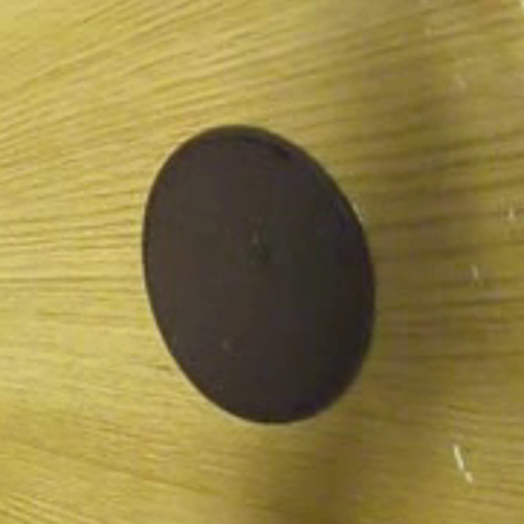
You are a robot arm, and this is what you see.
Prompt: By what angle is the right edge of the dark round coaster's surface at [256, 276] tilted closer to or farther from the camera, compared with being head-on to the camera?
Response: 40° closer

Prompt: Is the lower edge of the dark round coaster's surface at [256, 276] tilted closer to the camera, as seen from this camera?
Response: no

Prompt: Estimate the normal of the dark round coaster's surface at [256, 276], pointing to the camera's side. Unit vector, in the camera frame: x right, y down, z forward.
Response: (-0.61, 0.22, -0.76)

